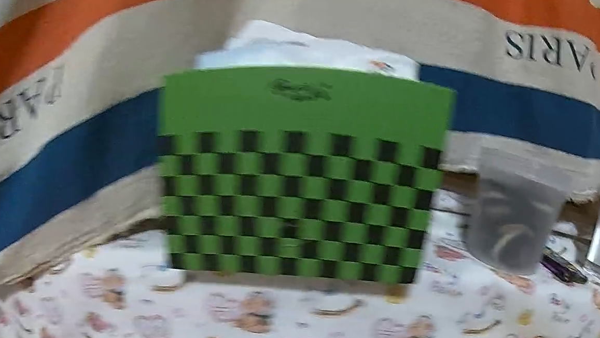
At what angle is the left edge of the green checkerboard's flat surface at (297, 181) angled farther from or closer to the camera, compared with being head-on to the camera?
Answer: Farther from the camera by 5°.
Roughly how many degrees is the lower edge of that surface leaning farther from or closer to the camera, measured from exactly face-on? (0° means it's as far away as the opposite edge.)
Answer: Farther from the camera by 10°.
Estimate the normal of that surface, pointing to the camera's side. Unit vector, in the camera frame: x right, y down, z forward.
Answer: [-0.08, 0.14, -0.99]
